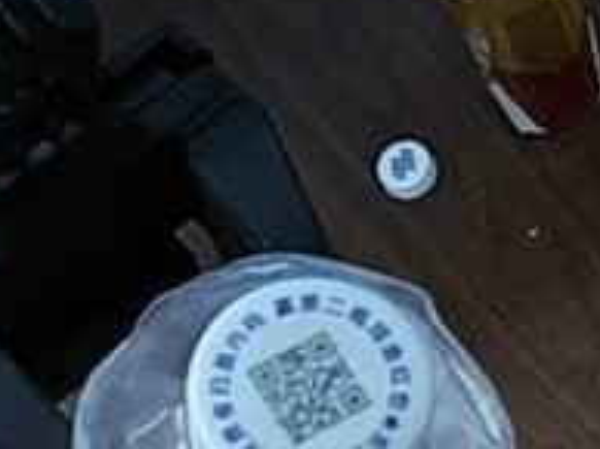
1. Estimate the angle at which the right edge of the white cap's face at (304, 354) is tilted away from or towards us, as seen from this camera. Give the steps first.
Normal (right, down, forward): (0.08, -0.26, -0.96)
Result: 5 degrees away from us
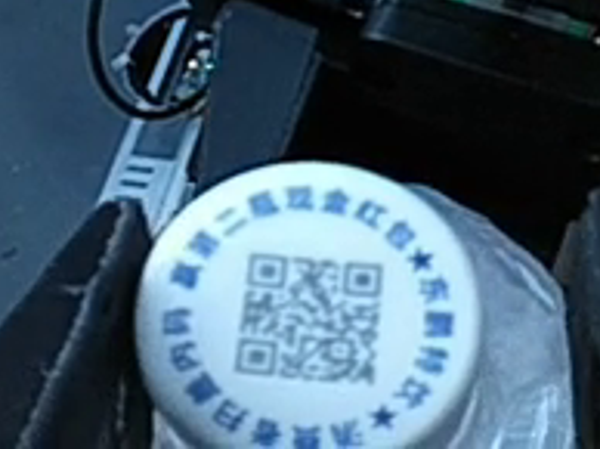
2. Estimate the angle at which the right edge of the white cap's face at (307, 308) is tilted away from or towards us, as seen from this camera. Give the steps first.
Normal (right, down, forward): (-0.12, -0.21, -0.97)
Result: 7 degrees towards us
